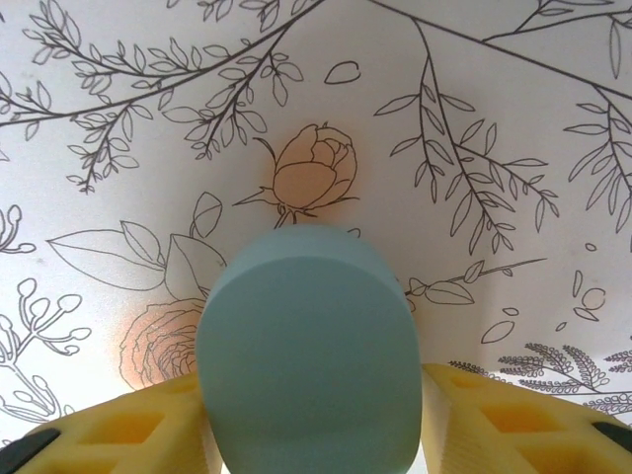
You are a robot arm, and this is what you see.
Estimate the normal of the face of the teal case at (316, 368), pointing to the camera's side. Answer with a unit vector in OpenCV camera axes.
x=0.03, y=0.28, z=-0.96
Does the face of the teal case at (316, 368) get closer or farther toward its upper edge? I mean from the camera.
closer
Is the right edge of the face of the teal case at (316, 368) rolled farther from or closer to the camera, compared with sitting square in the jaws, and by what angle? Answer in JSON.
{"direction": "farther", "degrees": 2}
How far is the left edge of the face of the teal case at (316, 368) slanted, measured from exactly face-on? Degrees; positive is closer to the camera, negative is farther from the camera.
2
